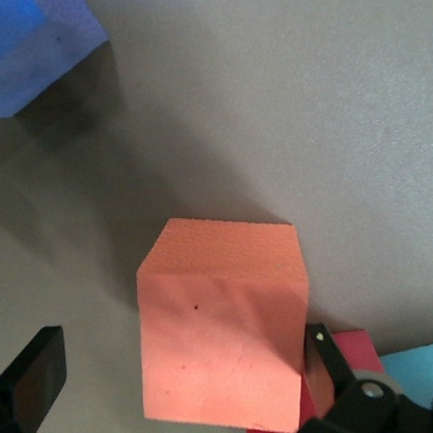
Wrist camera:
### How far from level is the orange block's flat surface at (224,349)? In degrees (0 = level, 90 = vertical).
1 degree

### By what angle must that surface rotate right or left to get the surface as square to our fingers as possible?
Turn it 6 degrees right

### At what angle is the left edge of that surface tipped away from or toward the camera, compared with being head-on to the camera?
5 degrees away

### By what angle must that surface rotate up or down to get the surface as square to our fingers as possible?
Turn it 6 degrees up

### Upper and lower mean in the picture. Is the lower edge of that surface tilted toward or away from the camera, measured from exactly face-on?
Away

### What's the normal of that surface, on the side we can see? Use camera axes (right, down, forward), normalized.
[-0.09, 0.30, -0.95]

